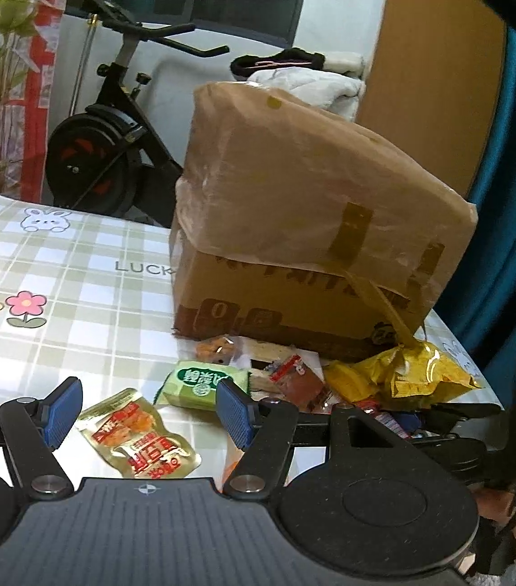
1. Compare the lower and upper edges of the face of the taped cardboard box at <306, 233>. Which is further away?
The lower edge.
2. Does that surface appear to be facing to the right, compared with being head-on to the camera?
Yes.
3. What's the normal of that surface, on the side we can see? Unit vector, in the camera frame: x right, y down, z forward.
[0.19, 0.59, -0.78]
